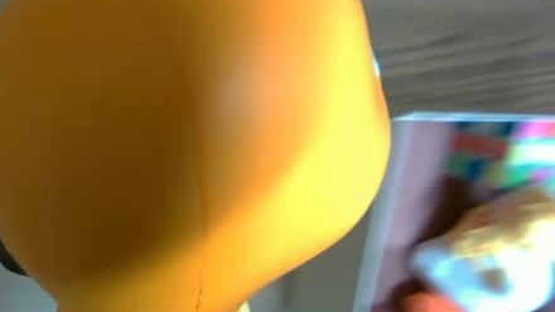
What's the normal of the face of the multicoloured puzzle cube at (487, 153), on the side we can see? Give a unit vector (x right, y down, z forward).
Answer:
(-0.91, -0.01, -0.42)
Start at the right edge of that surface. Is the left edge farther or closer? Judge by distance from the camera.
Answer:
farther
